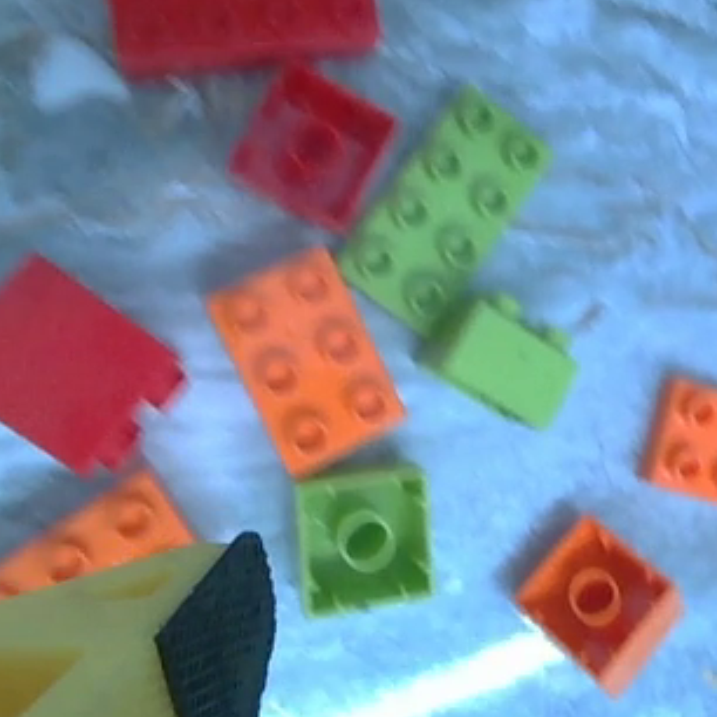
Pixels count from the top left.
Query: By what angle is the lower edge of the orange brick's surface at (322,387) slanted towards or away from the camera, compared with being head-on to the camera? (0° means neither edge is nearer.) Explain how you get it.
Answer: Normal (right, down, forward): [0.16, 0.05, -0.99]
Result: 4° away
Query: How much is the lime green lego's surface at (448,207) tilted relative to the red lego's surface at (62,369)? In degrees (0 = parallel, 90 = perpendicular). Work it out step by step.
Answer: Normal (right, down, forward): [0.19, 0.05, -0.98]
Other normal: [0.16, 0.05, -0.99]
Result: 2°
